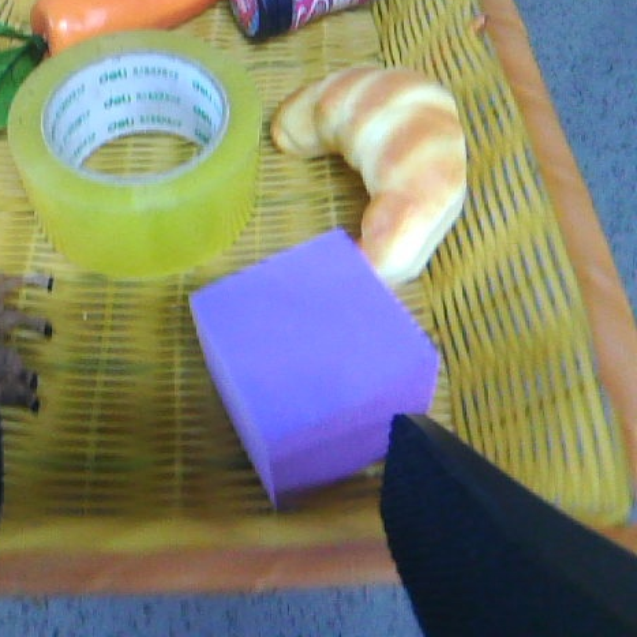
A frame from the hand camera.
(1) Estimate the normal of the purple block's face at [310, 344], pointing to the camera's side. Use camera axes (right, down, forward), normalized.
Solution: [0.02, -0.54, -0.84]
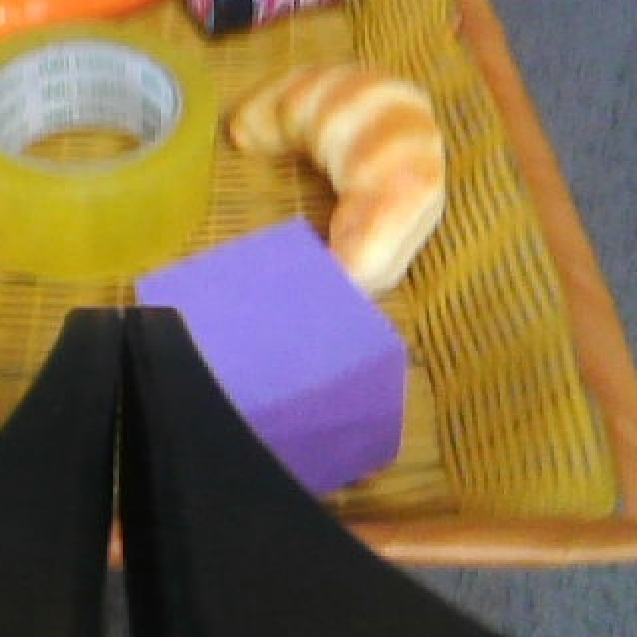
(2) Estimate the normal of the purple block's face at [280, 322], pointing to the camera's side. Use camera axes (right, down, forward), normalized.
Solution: [0.01, -0.66, -0.75]
